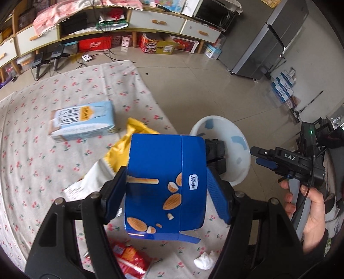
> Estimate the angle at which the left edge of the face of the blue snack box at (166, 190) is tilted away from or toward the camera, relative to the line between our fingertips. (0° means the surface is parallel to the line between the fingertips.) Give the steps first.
Normal (right, down, forward): (0.09, -0.38, -0.92)
Line between the fingertips: (1.00, 0.01, 0.05)
Result: 2 degrees toward.
